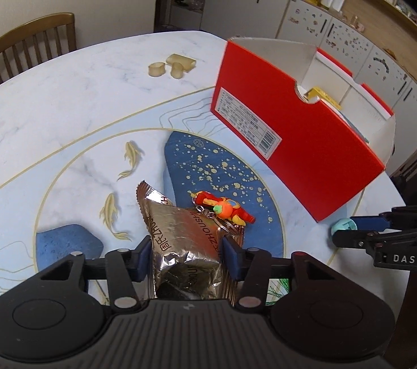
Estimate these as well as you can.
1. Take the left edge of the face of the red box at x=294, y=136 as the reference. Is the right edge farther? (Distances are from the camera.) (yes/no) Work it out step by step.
Normal (right, down, forward): (-0.75, 0.45, -0.48)
Result: No
